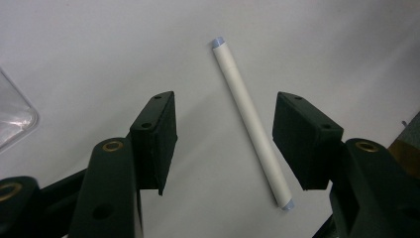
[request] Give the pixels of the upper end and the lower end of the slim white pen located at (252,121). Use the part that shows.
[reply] (216,38) and (289,209)
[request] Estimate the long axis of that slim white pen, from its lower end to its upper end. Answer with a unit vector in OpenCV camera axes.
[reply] (-0.38, -0.92, 0.09)
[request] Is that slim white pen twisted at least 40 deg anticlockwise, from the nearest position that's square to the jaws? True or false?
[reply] False.
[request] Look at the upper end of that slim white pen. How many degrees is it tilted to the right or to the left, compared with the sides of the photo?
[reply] 23 deg left.
